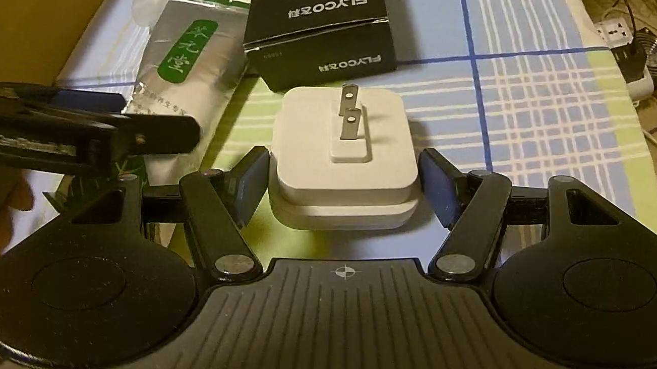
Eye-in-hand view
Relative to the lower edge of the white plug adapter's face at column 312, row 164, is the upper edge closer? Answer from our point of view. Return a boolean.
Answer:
false
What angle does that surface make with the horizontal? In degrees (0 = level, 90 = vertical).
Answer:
15°
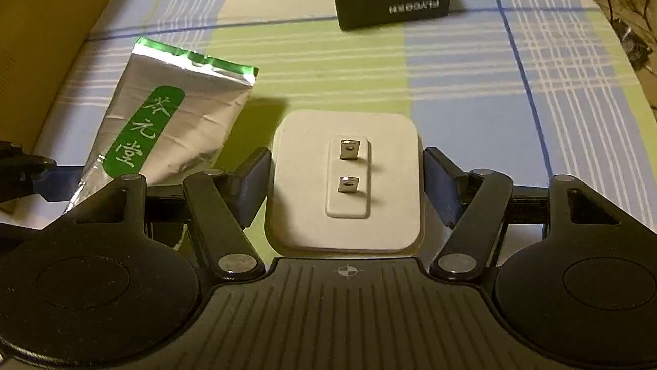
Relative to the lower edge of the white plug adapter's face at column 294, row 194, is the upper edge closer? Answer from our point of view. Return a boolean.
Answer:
false
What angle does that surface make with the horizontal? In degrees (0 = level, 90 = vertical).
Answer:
8°
